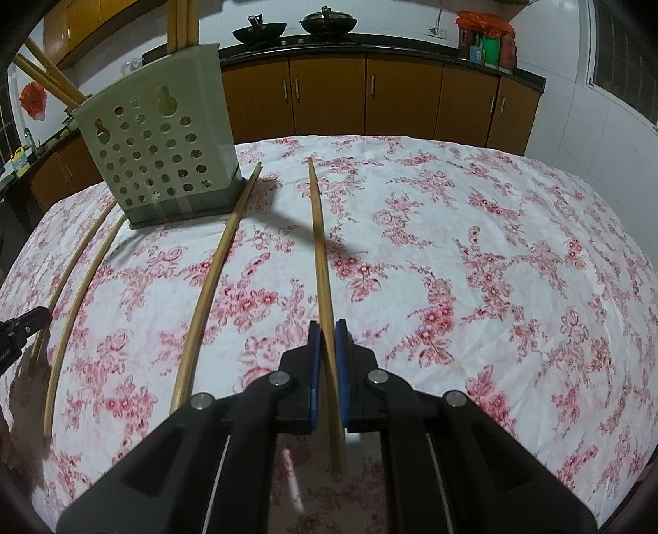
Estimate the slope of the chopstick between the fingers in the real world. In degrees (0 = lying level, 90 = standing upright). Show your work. Ends: upper (312, 157); lower (340, 473)
Axis, lower to upper (right, down, forward): x=-0.08, y=-0.75, z=0.66
Up: x=-0.02, y=-0.65, z=-0.76
Result: 1 degree.
